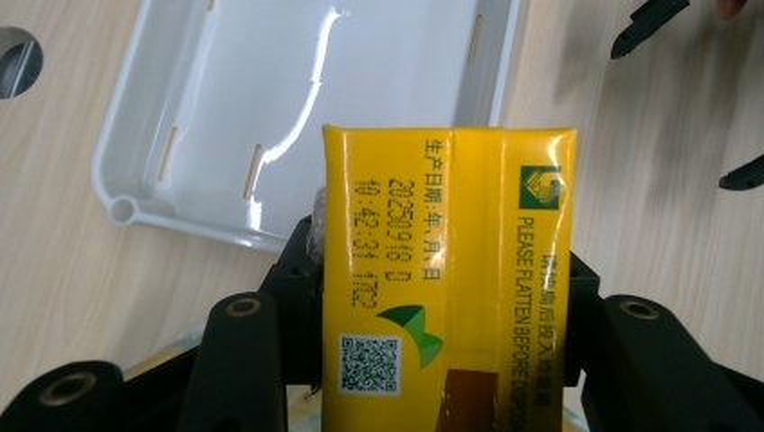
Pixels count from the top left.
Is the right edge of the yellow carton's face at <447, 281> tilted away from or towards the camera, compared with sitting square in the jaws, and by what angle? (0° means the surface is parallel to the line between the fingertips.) away by 2 degrees
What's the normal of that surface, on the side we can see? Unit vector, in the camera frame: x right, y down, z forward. [0.03, 0.04, -1.00]
